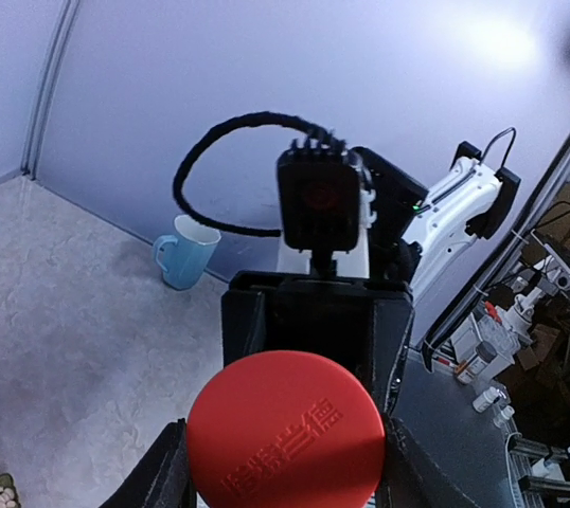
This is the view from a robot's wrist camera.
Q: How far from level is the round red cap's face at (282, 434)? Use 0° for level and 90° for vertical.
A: 54 degrees.
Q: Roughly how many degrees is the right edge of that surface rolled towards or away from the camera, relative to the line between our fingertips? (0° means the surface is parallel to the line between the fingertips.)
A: 4 degrees towards.
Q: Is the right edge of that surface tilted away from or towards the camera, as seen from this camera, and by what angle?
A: 4 degrees towards.
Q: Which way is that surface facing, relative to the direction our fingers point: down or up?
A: Up.
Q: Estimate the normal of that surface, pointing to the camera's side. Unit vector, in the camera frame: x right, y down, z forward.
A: (-0.06, -0.23, -0.97)
